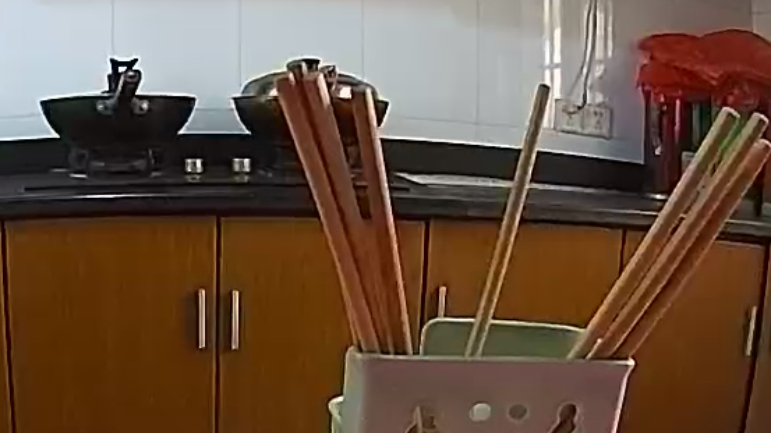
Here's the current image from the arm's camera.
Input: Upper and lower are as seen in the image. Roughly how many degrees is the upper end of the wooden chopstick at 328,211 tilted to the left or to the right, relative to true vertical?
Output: To the left by 19 degrees
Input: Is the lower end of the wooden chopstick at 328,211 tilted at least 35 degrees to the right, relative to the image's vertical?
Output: No
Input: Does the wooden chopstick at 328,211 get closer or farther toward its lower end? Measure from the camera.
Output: Farther
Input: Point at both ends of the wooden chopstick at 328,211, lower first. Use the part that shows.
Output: 370,351 and 282,74
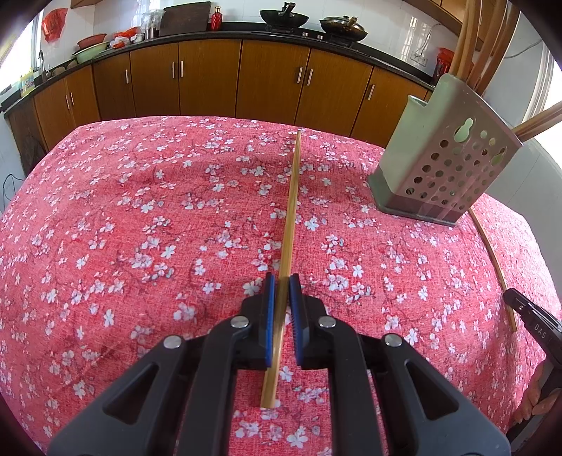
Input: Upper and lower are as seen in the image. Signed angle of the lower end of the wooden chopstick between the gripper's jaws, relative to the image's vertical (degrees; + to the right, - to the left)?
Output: -6
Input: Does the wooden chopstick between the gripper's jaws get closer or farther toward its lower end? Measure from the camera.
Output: Closer
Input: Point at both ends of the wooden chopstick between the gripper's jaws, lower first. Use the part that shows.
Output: 269,408 and 298,130
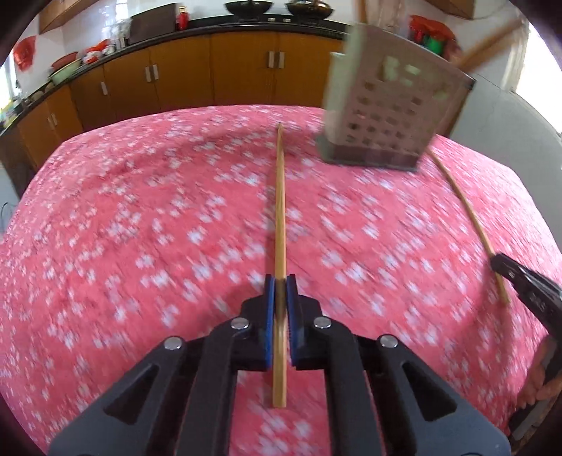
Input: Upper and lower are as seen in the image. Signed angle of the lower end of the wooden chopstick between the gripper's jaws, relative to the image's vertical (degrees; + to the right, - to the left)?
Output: 0
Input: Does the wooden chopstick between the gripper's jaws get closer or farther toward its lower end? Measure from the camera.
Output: Closer
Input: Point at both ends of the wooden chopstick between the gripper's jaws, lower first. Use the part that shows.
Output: 280,407 and 280,123
